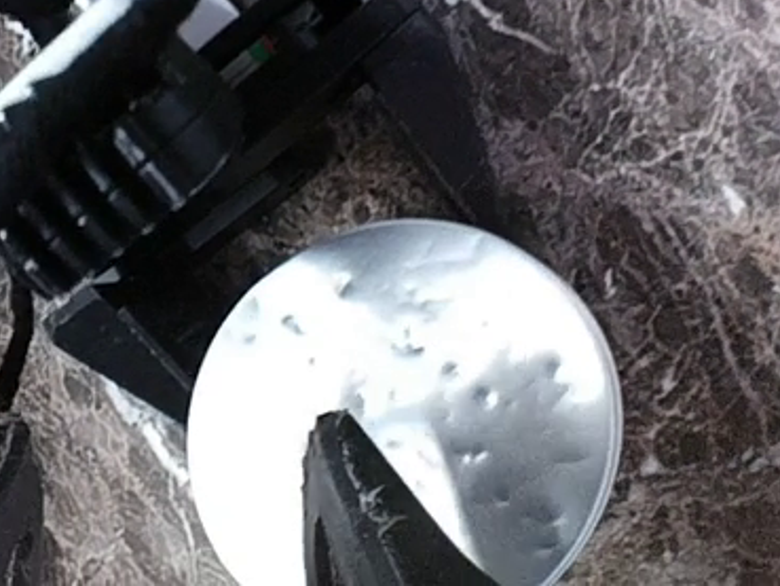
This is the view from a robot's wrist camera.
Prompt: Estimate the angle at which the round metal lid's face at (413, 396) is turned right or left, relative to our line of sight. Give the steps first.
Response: Normal (right, down, forward): [-0.26, -0.16, -0.95]
Result: Left by 13°.

